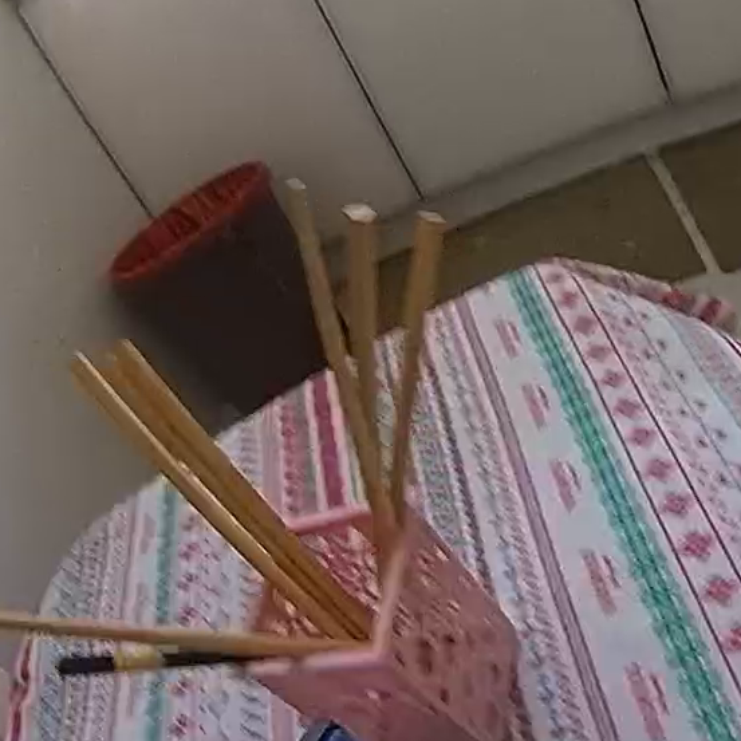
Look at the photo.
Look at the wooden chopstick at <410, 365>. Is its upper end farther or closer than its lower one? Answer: Closer.
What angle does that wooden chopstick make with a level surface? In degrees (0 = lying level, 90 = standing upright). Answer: 51°.
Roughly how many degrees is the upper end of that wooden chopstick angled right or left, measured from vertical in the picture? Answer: 7° right.
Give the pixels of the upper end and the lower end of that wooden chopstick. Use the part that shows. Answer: <432, 212> and <393, 520>
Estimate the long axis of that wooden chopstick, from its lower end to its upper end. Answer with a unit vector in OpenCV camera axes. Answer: (0.09, -0.94, -0.31)
